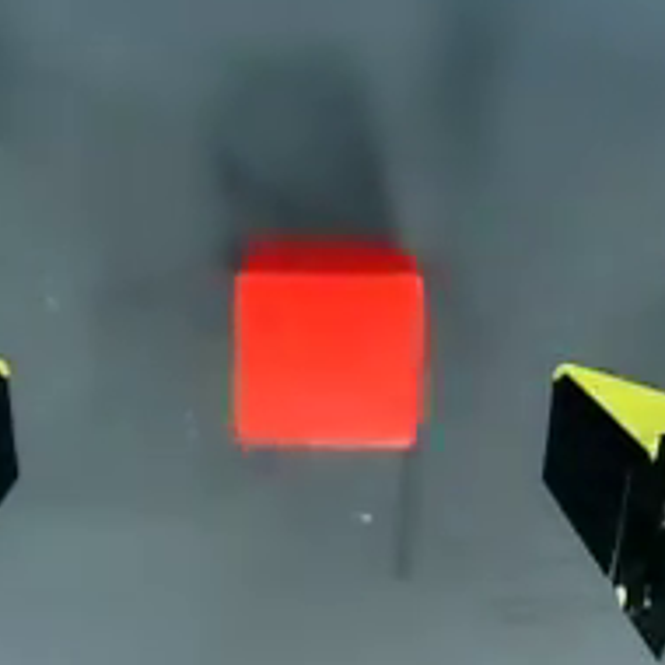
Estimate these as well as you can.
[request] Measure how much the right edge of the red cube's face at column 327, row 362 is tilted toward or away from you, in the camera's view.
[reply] 0°
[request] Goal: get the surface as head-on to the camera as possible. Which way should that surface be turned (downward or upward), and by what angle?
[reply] turn it up by 19°
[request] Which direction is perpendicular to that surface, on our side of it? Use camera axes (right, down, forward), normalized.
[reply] x=0.01, y=0.28, z=-0.96
